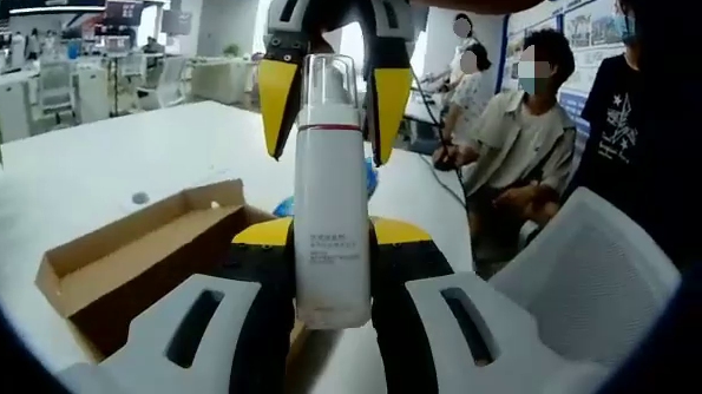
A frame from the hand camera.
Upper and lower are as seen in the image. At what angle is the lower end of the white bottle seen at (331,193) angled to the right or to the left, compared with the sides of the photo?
1° to the right
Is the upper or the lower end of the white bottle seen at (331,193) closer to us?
the lower end
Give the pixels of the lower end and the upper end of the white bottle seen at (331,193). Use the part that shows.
(333,328) and (330,54)
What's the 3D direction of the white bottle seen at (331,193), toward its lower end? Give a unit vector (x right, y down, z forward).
x=0.04, y=0.98, z=-0.18
